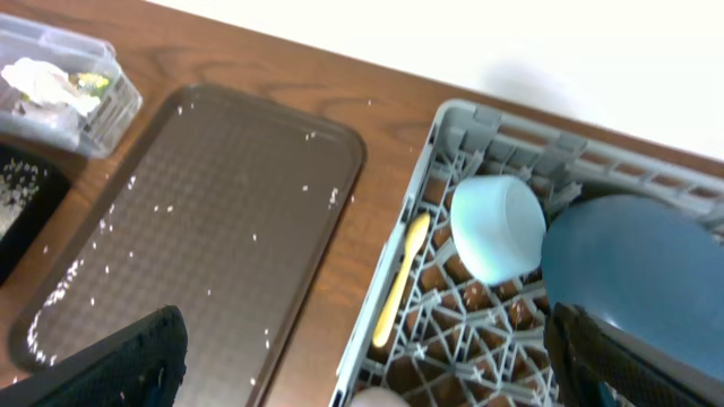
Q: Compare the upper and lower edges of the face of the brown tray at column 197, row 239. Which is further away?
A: Upper.
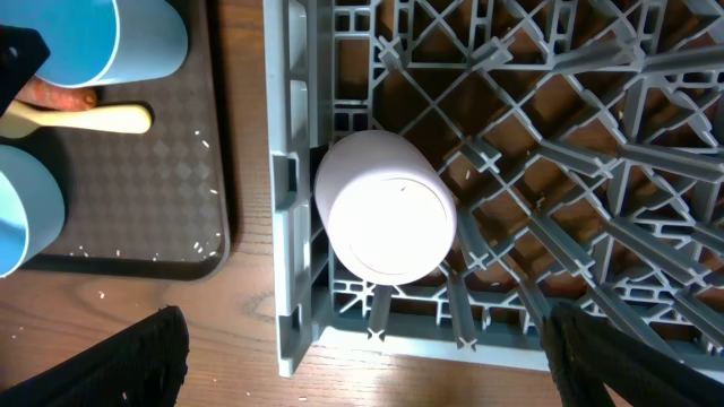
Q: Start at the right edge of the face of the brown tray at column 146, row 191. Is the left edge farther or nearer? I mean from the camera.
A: Farther.
